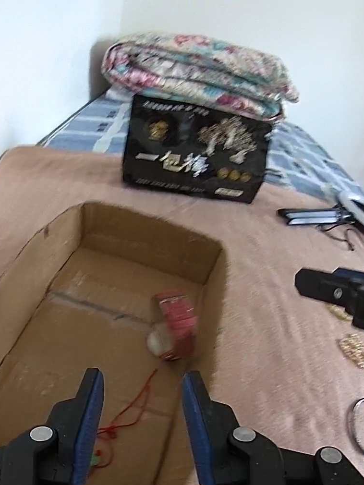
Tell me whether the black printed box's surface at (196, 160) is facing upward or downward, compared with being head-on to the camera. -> Downward.
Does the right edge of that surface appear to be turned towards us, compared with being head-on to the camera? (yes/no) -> No.
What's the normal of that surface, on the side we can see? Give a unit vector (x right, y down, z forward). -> (0.21, 0.40, -0.89)
